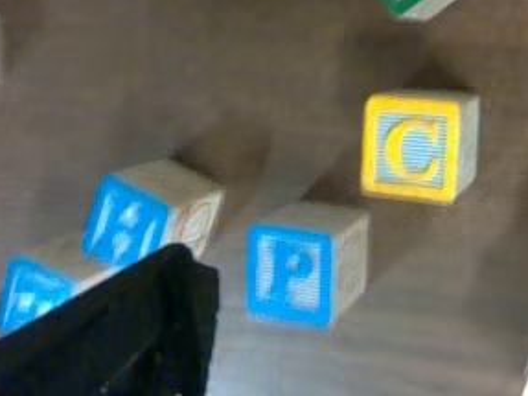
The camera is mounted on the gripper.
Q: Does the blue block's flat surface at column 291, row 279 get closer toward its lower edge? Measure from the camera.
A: No.
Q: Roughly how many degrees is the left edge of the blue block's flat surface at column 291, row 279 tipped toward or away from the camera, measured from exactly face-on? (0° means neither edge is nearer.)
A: Away by 30 degrees.
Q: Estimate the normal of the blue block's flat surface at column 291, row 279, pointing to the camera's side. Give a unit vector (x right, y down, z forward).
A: (-0.51, 0.22, -0.83)
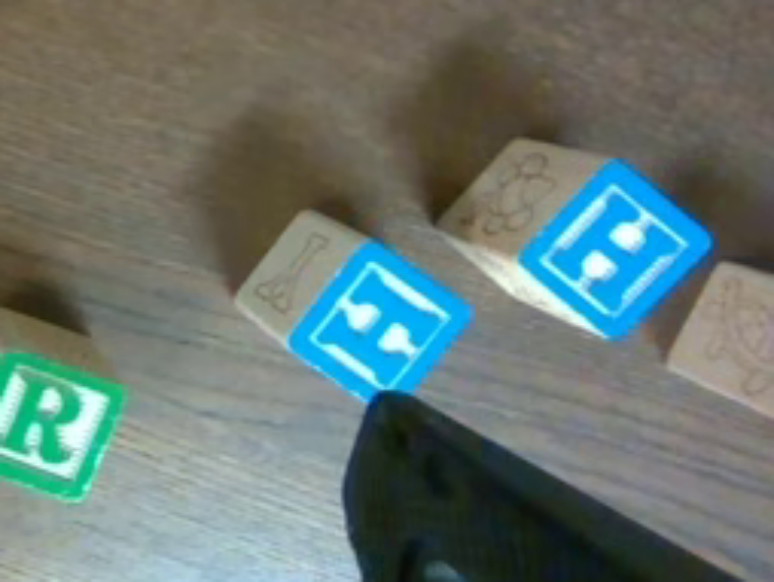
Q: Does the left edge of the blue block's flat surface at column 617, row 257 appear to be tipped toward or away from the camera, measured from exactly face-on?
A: Toward.
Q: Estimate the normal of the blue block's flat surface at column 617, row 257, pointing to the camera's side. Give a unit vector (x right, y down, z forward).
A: (0.45, 0.27, -0.85)
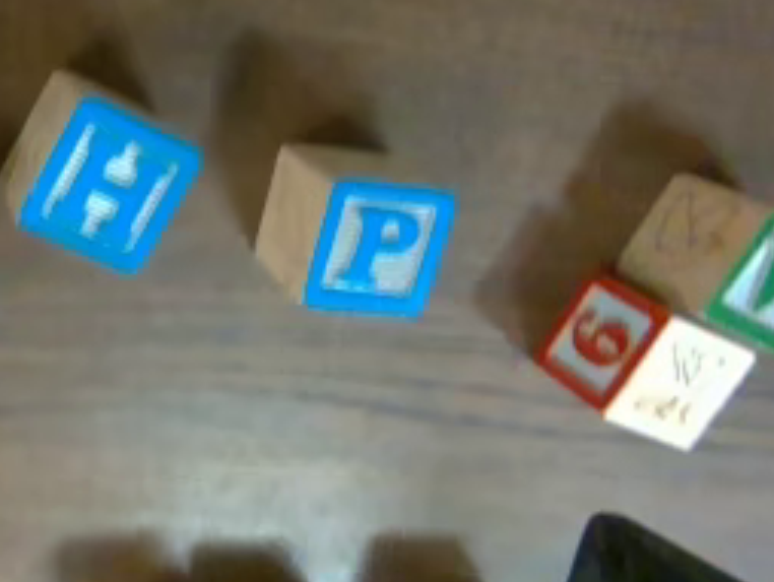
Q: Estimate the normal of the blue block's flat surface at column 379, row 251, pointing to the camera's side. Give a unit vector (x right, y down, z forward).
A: (0.45, 0.41, -0.80)
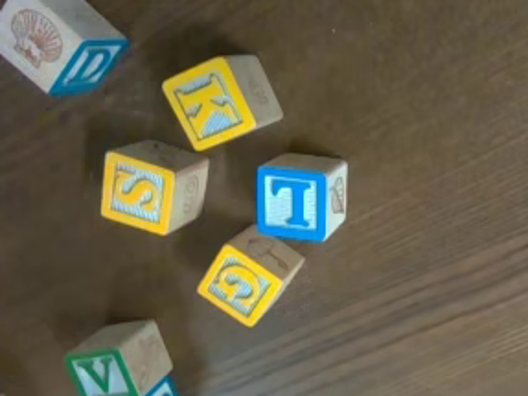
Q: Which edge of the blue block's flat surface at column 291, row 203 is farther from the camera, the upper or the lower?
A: Lower.
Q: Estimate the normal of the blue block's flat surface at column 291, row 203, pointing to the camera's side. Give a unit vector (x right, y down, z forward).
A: (-0.40, 0.25, -0.88)
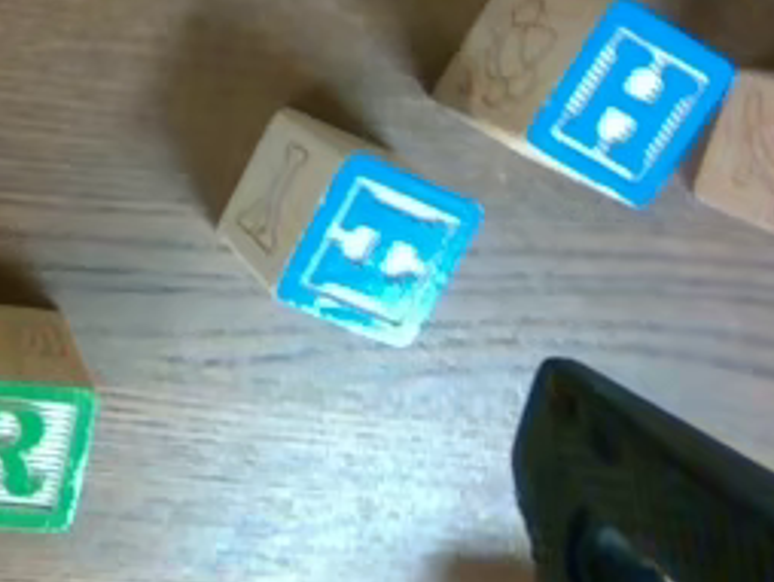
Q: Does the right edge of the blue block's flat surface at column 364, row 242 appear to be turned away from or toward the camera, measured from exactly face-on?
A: Away.
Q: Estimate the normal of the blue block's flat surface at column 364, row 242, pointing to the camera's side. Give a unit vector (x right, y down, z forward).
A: (0.43, 0.41, -0.80)
